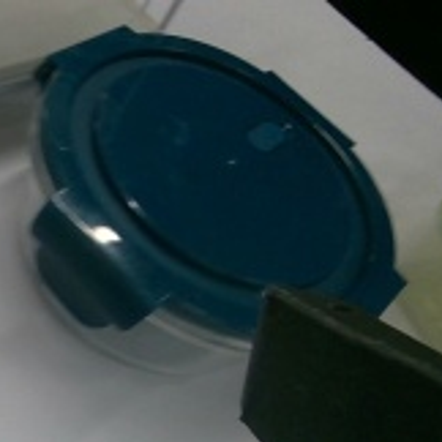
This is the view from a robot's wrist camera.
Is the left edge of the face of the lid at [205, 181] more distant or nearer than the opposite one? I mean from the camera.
Nearer

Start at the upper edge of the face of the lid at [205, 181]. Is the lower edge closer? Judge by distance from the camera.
Yes

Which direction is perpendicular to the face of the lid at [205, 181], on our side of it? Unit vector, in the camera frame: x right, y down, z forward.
(0.55, -0.58, -0.60)

